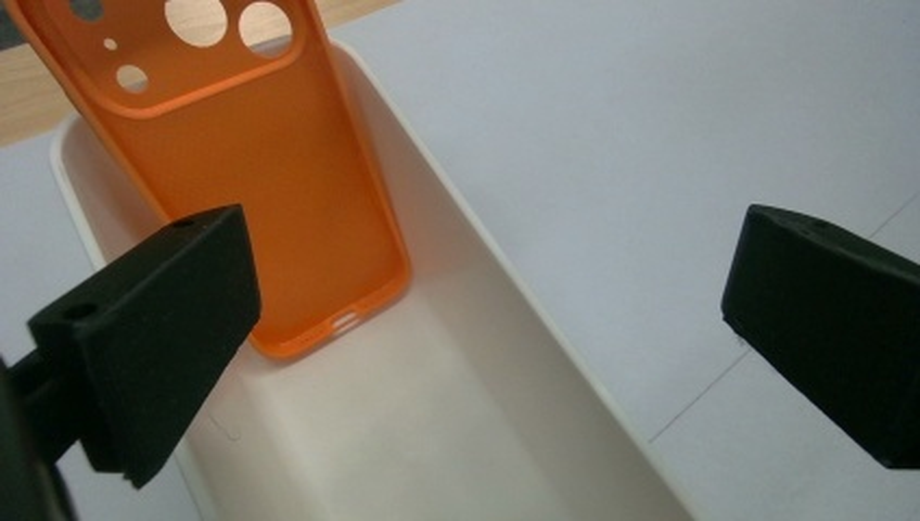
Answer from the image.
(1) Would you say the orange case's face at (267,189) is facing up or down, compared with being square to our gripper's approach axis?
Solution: Down.
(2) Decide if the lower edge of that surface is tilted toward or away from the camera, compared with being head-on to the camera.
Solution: Away.
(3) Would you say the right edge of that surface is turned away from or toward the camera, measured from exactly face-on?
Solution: Away.
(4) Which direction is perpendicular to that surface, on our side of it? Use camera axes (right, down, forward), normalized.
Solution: [0.49, 0.45, -0.75]
